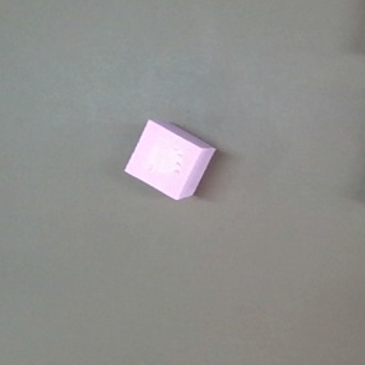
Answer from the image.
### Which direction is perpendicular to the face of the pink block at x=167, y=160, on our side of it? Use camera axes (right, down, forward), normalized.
x=-0.30, y=0.06, z=-0.95

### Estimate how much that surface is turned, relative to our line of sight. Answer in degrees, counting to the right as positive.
-19

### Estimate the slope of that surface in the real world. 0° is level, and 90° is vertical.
0 degrees.

